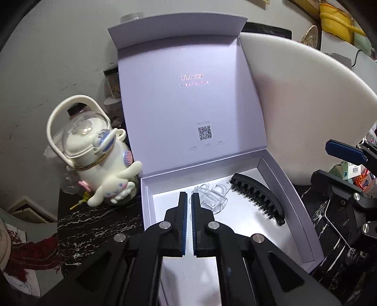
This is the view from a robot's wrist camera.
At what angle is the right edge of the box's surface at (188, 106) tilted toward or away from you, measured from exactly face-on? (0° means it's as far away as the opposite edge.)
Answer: Away from me by 8 degrees
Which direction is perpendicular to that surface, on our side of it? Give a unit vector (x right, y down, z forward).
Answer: (0.13, 0.12, -0.98)
